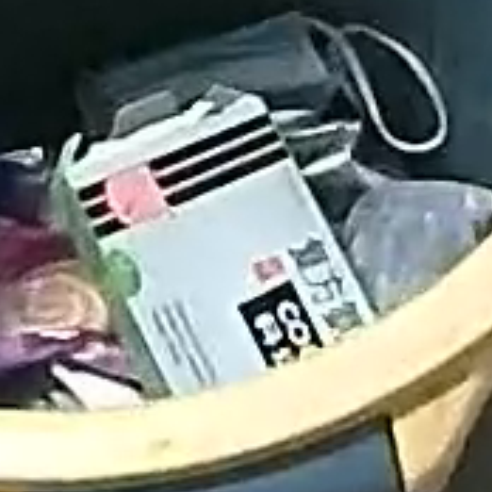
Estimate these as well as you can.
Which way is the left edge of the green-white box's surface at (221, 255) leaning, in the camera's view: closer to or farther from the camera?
Closer.

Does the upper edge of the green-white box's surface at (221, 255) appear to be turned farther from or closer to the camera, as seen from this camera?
Farther.

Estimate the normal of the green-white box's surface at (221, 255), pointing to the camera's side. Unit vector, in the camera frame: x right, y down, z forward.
x=0.44, y=-0.29, z=-0.85

